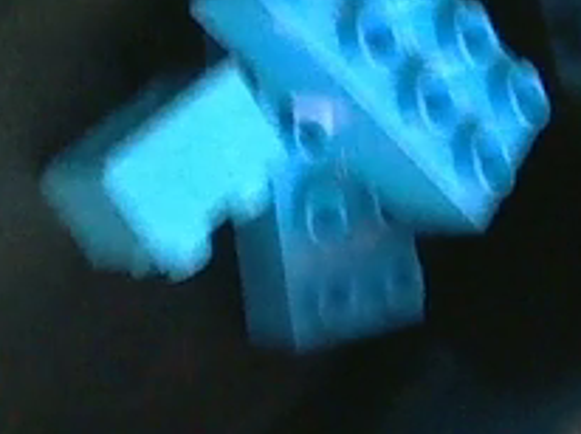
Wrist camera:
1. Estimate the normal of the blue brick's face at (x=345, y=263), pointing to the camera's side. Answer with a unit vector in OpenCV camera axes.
(0.39, 0.06, -0.92)
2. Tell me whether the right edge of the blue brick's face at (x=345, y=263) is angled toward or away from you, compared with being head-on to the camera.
Away from me
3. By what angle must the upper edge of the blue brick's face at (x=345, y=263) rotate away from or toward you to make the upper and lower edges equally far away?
Turn it away from me by 7 degrees
